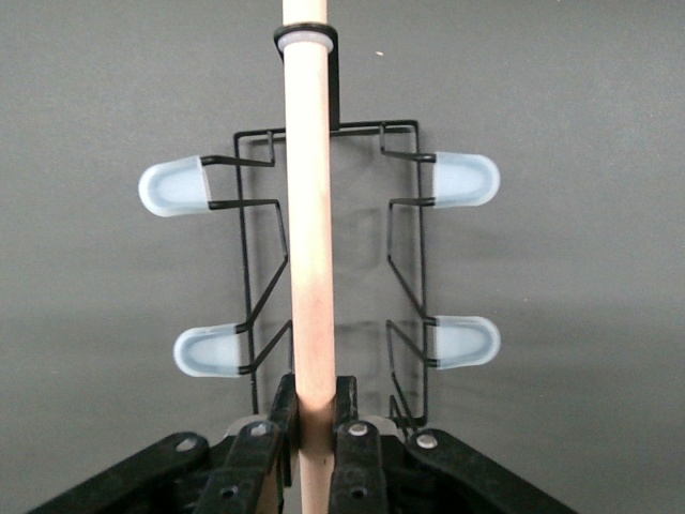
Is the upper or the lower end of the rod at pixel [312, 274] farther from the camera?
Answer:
Lower.
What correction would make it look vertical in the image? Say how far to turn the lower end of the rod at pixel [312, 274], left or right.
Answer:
Turn it 2° left.
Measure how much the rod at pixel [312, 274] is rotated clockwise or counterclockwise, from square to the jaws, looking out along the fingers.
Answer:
0°.
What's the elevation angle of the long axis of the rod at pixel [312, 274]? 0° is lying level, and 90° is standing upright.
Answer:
0°.
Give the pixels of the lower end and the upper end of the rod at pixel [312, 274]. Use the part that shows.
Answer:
[319, 513] and [305, 41]
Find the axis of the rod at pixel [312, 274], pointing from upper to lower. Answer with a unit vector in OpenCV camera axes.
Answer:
(0.02, 1.00, 0.09)
